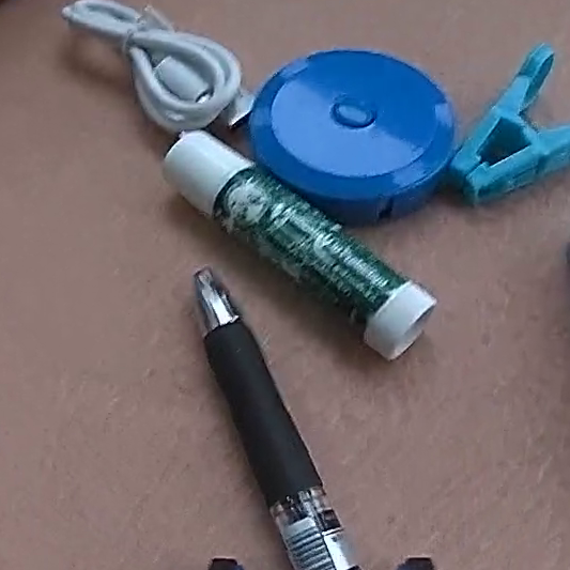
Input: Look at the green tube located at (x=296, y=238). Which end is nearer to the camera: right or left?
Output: Right.
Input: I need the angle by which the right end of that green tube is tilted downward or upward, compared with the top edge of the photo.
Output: 36 degrees down.
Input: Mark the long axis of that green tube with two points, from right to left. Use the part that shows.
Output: (x=422, y=333) and (x=168, y=149)
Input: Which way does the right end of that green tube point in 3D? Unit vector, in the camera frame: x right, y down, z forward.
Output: [0.74, 0.57, -0.35]
